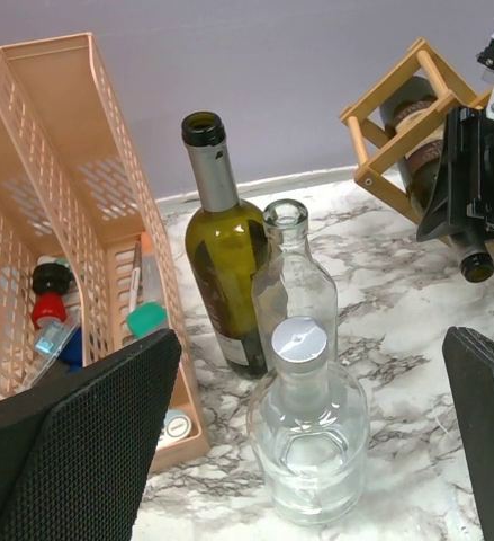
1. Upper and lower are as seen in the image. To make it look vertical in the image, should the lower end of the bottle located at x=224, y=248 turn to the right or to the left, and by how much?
Turn it 7° left.
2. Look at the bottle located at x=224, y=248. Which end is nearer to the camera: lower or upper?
Upper.
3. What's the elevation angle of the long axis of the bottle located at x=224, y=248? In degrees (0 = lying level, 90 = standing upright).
81°.
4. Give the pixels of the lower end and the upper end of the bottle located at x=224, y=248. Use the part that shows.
x=240, y=380 and x=207, y=112
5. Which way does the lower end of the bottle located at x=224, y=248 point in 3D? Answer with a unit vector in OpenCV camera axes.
(0.06, 0.76, 0.64)
